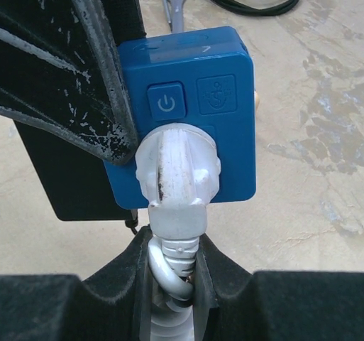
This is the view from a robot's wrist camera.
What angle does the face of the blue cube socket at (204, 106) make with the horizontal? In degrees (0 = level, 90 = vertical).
56°
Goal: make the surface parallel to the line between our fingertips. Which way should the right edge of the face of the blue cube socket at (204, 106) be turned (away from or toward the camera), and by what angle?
0°
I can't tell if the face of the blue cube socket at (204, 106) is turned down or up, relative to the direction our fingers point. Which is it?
Up
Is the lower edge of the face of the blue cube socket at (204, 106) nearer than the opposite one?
No
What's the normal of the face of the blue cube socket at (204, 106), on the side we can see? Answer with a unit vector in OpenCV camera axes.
(0.01, 0.48, -0.88)
